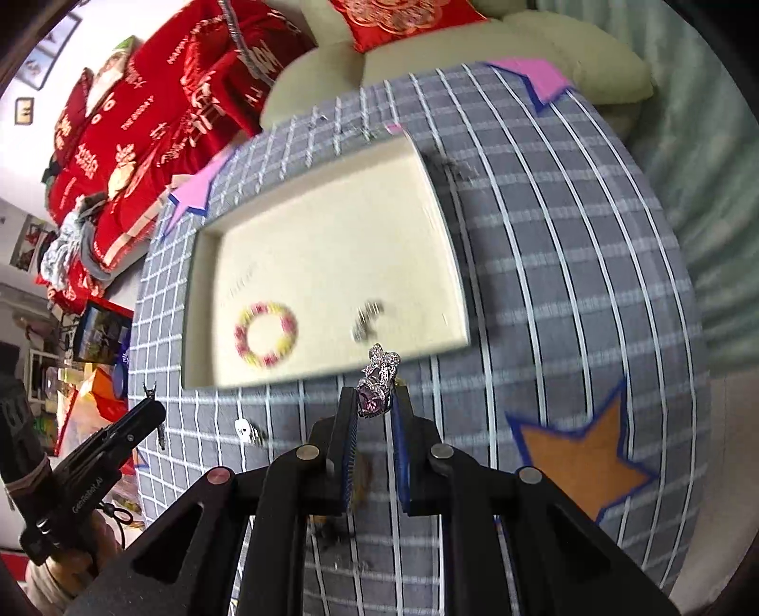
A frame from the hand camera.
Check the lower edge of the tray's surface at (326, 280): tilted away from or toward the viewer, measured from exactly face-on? toward the viewer
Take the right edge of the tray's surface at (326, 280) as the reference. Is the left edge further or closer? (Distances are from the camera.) further
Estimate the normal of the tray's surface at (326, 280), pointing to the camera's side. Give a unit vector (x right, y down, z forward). (-0.32, -0.28, -0.91)
